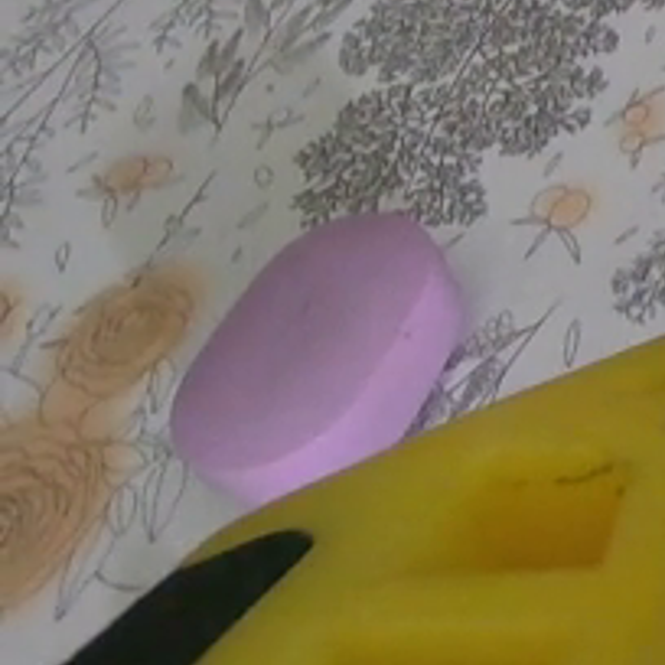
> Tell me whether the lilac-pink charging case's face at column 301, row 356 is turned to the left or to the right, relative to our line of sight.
Left.
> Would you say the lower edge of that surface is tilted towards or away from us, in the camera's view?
Towards.
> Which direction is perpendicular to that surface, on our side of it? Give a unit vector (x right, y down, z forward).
[-0.42, -0.51, -0.75]
